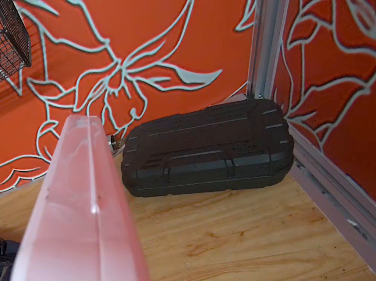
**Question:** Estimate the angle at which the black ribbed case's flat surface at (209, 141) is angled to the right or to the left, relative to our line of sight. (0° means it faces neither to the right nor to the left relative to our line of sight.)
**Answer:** left by 4°

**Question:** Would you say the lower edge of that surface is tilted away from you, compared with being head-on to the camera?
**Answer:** no

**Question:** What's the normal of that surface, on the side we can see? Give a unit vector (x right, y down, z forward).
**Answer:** (-0.10, -0.72, -0.69)

